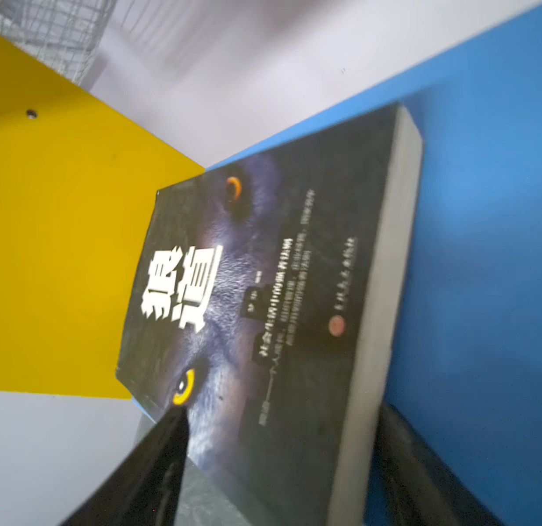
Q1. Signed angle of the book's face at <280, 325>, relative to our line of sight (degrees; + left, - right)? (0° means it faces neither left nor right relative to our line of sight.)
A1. 43

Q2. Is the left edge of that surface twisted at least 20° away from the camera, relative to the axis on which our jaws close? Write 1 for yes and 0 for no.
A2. 1

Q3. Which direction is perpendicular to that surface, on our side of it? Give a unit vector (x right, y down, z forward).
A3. (-0.70, -0.27, -0.66)

